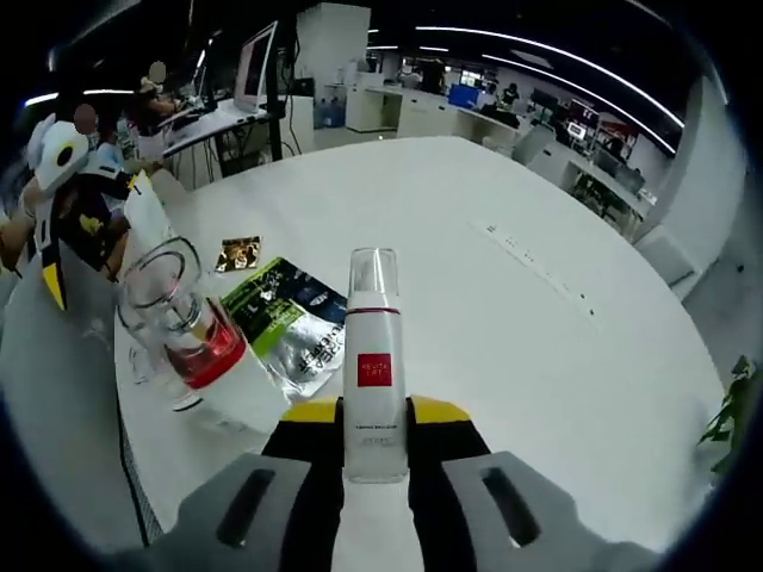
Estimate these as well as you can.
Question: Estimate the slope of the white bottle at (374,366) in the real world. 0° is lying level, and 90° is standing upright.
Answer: 7 deg

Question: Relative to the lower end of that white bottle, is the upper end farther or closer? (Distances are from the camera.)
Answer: Farther

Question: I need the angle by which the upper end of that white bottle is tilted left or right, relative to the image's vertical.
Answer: Left by 1 deg

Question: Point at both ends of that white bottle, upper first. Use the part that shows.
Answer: (372,249) and (377,482)

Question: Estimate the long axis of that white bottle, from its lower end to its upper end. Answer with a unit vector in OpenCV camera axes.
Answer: [-0.03, -0.82, 0.57]

